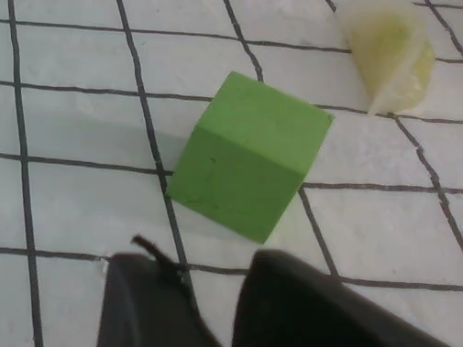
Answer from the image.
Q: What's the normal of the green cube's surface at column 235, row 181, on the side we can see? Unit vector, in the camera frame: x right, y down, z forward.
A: [-0.29, 0.58, -0.76]
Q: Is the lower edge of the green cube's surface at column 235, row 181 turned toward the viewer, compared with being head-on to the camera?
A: no
